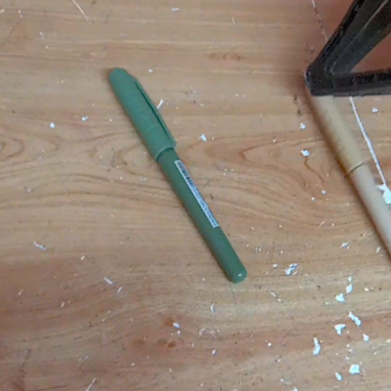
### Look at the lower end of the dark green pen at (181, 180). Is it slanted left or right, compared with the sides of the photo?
right

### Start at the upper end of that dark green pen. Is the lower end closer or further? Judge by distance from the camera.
closer

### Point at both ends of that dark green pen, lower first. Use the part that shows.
(240, 282) and (115, 67)

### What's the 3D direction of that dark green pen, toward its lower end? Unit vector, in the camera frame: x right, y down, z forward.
x=0.50, y=0.79, z=-0.34

